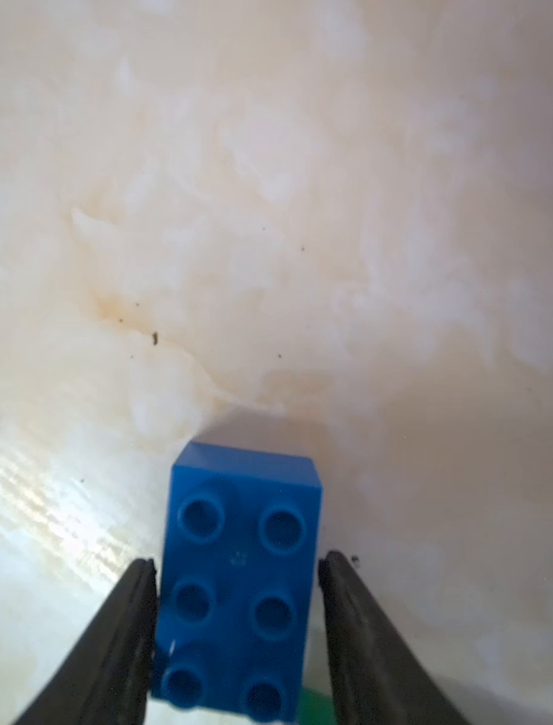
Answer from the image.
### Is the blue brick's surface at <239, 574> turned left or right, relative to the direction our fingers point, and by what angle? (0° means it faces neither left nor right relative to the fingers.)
3° left

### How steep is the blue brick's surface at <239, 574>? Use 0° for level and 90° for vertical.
1°

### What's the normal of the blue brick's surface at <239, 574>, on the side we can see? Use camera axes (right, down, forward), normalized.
x=0.04, y=0.00, z=-1.00

